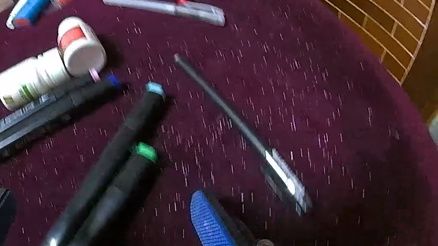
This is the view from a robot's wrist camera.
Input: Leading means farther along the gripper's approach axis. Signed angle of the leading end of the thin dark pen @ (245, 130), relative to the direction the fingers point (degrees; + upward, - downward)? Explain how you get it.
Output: Ends: upper (175, 55); lower (305, 212)
Axis, lower to upper (right, down, forward): [-0.59, -0.69, 0.42]
Fingers: [-0.43, -0.25, 0.87]
Result: 32
